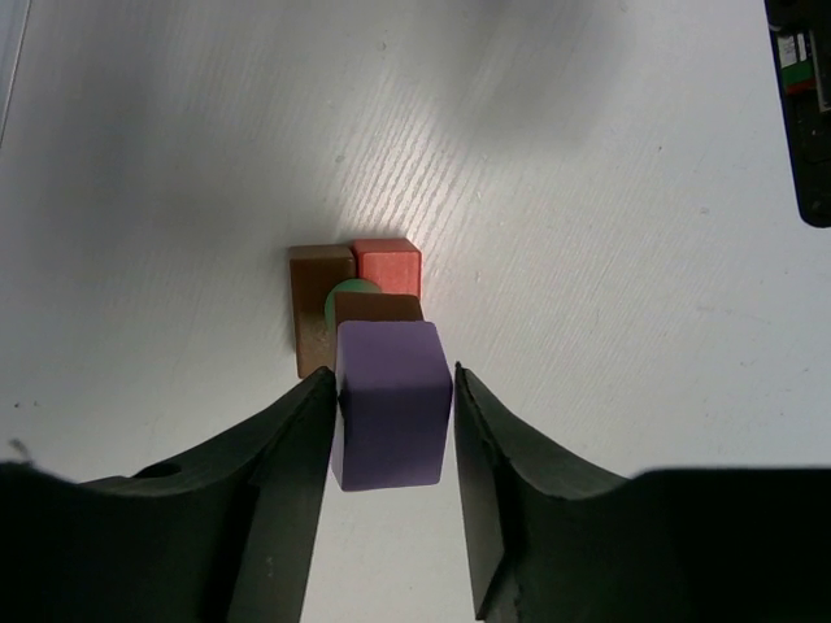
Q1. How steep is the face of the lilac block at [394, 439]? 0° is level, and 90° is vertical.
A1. 4 deg

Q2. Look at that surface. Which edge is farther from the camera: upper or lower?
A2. lower

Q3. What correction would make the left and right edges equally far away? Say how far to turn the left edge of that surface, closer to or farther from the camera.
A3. turn it farther from the camera by 9 deg

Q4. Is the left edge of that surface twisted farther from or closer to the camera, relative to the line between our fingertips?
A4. closer

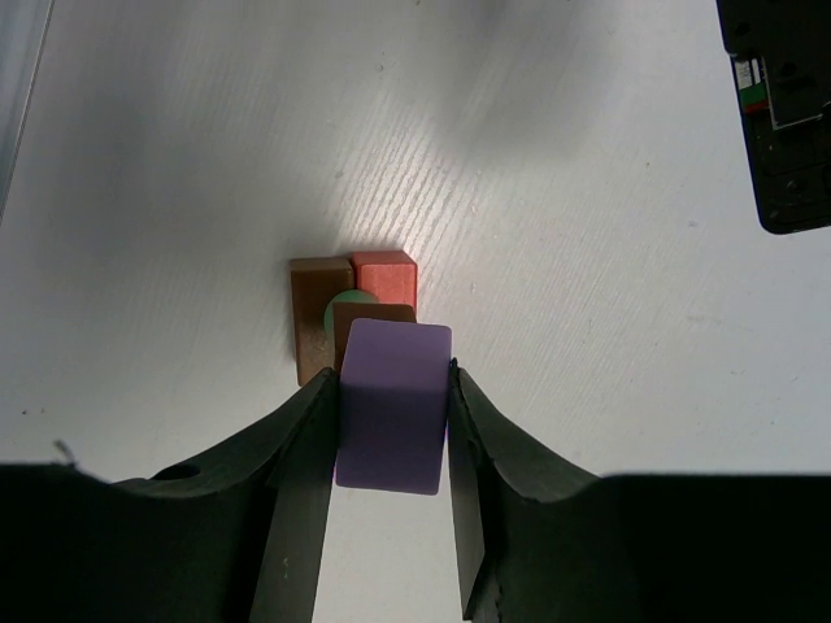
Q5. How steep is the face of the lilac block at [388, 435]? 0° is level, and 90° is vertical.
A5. 16 deg

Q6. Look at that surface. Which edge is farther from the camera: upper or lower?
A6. lower

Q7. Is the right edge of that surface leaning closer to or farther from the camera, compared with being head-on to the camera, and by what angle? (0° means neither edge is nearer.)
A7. closer by 5 deg

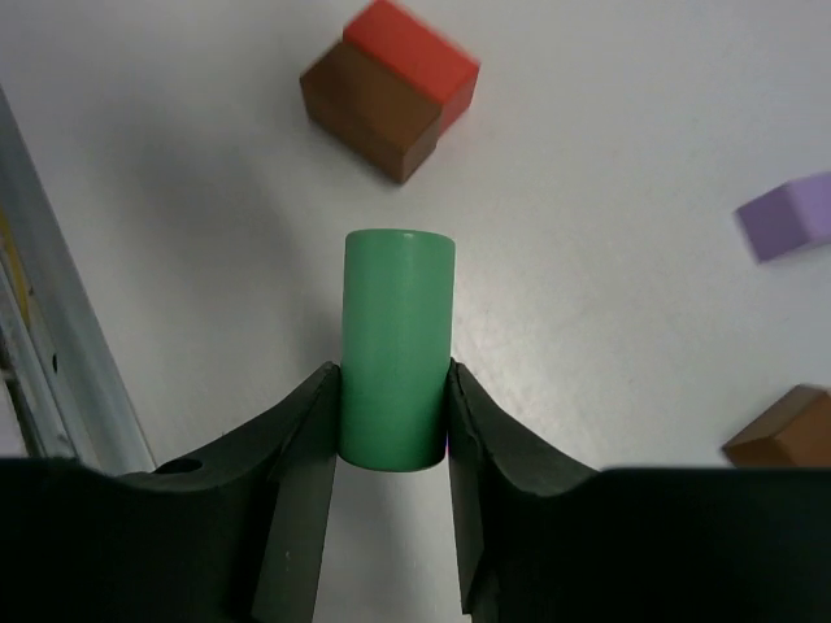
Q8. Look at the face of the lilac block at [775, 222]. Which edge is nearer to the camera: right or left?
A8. right

